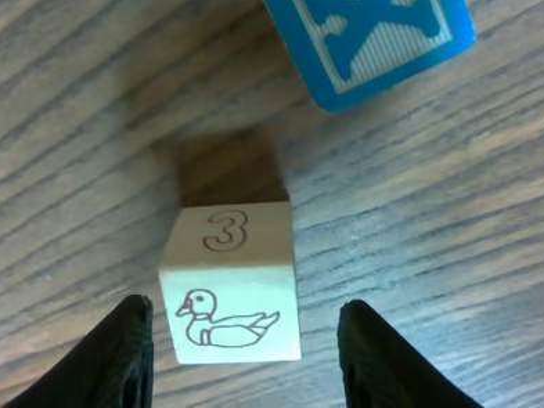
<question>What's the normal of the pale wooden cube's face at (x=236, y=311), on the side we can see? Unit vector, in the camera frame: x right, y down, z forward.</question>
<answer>(-0.01, 0.45, -0.89)</answer>
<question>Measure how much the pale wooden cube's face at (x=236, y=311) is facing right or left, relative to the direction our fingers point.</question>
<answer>left by 2 deg</answer>
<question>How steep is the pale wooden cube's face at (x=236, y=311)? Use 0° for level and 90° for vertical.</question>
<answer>1 deg</answer>
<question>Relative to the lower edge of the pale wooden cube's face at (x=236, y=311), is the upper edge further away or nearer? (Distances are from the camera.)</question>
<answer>nearer</answer>
